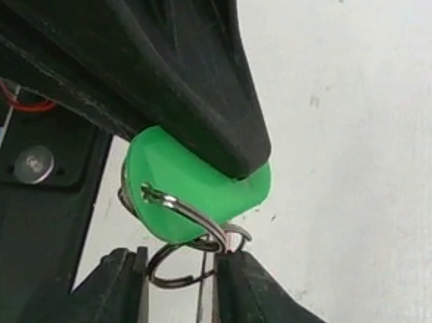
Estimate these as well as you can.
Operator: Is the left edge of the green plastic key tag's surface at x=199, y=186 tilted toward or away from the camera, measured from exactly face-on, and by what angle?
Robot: 51 deg toward
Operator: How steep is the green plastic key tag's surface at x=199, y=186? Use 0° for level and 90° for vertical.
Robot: 62 deg
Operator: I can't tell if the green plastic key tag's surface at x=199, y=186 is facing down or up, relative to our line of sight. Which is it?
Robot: Up
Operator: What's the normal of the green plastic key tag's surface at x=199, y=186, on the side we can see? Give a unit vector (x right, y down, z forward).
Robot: [0.77, -0.27, -0.58]
